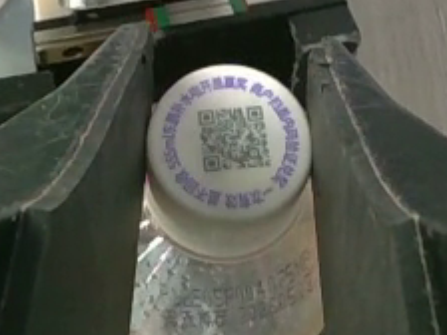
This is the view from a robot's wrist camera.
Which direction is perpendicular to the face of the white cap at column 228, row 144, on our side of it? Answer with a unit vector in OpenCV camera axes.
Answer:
(0.05, -0.29, -0.95)
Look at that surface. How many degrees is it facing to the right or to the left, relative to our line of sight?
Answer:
to the right by 3°
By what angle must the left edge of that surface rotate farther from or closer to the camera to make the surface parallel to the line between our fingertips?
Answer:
turn it farther from the camera by 4°
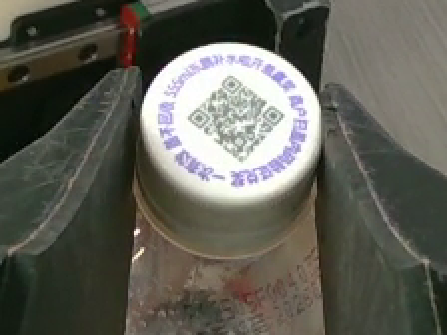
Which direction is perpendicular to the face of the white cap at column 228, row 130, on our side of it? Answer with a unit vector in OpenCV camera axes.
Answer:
(0.04, -0.45, -0.89)
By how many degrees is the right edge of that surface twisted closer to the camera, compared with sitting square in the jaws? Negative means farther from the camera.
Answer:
-3
